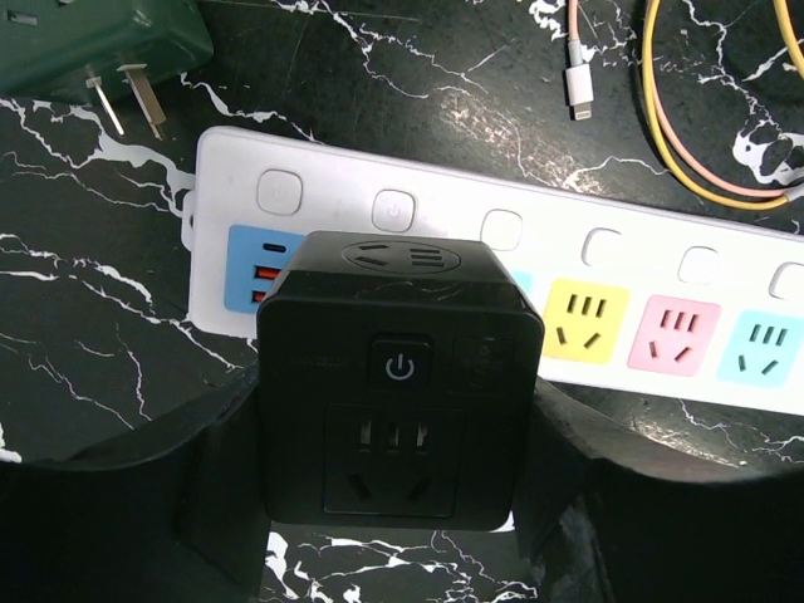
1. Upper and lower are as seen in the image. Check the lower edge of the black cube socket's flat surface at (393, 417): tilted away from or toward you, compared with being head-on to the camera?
away from me
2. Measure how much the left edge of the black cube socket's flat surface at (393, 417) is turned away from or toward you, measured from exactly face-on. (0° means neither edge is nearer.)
toward me by 1 deg
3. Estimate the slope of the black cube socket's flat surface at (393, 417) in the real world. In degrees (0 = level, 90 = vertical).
4 deg
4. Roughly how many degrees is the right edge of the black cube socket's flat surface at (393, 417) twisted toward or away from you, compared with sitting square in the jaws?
away from me by 1 deg
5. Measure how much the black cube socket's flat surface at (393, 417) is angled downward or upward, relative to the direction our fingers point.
upward by 29 deg
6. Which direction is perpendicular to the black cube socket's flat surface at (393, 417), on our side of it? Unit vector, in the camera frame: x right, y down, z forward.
(0.02, 0.35, -0.94)
